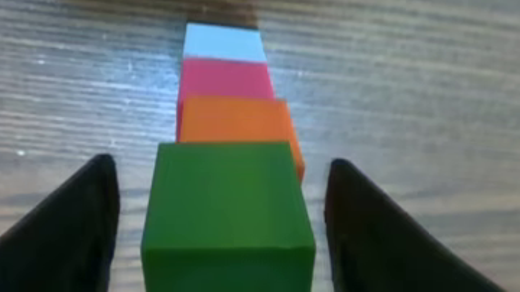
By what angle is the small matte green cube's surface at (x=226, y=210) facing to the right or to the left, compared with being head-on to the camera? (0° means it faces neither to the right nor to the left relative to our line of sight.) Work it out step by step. Normal (right, down, forward): x=0.07, y=-0.79, z=-0.60
Result: right by 3°
